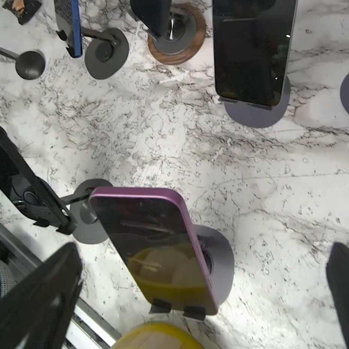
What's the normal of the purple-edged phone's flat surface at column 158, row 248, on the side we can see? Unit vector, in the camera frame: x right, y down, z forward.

[-0.25, 0.66, -0.70]

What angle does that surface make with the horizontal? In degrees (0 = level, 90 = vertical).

50 deg

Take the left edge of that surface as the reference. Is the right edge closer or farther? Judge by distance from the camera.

closer

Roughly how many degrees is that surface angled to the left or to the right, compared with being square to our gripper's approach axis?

to the left by 8 deg

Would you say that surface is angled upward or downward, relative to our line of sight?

downward

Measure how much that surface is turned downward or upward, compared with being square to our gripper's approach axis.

downward by 4 deg

